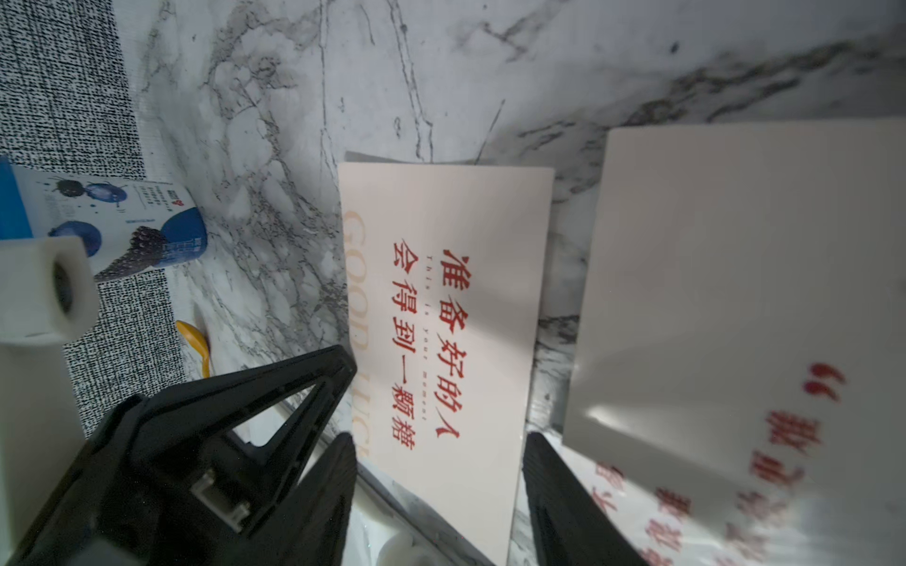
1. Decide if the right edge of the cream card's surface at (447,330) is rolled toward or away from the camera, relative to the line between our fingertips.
Toward the camera
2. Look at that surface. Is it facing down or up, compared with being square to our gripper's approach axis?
Up
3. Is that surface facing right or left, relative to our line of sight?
Left
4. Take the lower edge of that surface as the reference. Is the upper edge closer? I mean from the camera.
Yes
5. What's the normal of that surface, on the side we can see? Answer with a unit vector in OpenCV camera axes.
x=-0.58, y=0.22, z=-0.78
